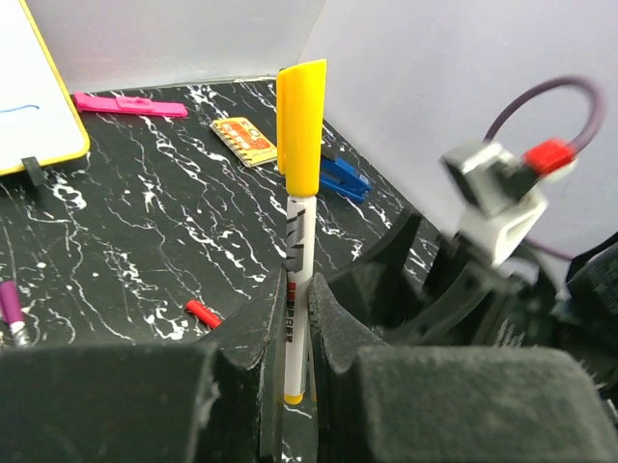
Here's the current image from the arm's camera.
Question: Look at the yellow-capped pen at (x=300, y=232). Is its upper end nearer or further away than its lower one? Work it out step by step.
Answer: Ends: upper (x=305, y=59); lower (x=294, y=403)
Axis, lower to upper (right, down, forward): [0.04, -0.91, -0.42]
Result: Nearer.

